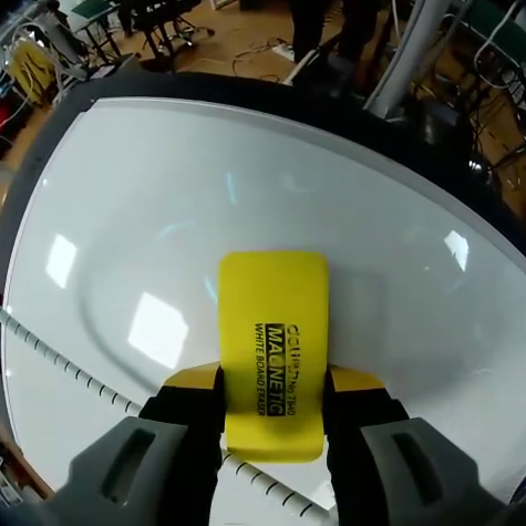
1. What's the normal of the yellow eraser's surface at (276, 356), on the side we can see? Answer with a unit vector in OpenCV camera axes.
x=-0.04, y=-0.14, z=-0.99
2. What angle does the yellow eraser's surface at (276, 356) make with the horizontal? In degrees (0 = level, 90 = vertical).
2 degrees
